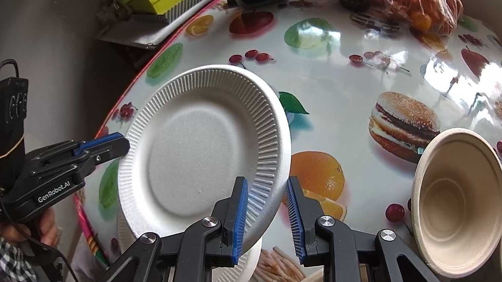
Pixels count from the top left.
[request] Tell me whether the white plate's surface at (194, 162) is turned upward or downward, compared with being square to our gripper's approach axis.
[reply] Upward.
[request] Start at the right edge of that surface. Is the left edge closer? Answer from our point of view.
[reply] Nope.
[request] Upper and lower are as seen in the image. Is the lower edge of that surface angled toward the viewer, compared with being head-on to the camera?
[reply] Yep.
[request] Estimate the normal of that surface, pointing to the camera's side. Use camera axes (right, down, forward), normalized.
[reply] x=-0.33, y=-0.32, z=-0.89
